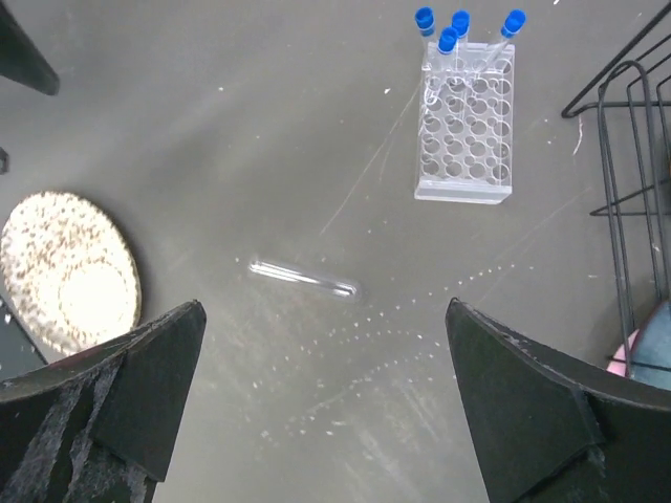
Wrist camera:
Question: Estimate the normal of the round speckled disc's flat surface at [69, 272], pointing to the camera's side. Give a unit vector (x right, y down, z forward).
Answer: [-0.04, -0.15, -0.99]

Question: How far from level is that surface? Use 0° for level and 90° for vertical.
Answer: 0°.

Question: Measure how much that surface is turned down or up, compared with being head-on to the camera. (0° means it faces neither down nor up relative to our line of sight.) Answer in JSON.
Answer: {"direction": "up", "degrees": 7}

